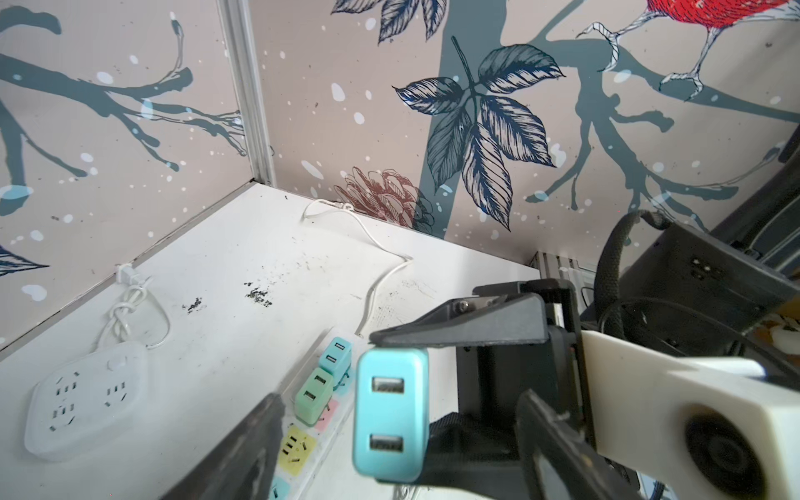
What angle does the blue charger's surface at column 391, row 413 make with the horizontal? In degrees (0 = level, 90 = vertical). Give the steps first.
Normal (right, down, forward): x=-0.08, y=-0.14, z=-0.99
Up: x=0.13, y=-0.75, z=-0.65
Result: 43°.
